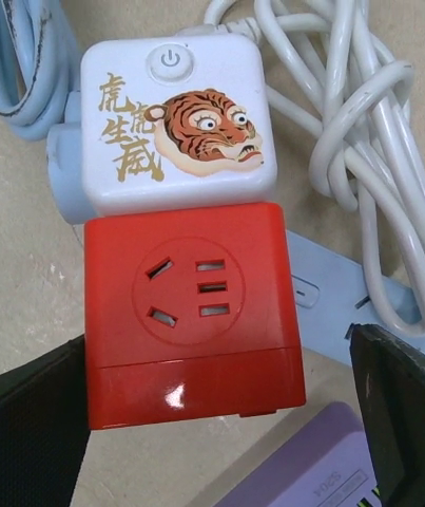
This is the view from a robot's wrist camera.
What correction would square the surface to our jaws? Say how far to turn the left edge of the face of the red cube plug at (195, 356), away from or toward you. Turn it 3° away from me.
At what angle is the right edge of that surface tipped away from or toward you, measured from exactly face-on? 4° toward me.
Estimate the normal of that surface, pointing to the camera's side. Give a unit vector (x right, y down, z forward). x=-0.04, y=-0.21, z=-0.98
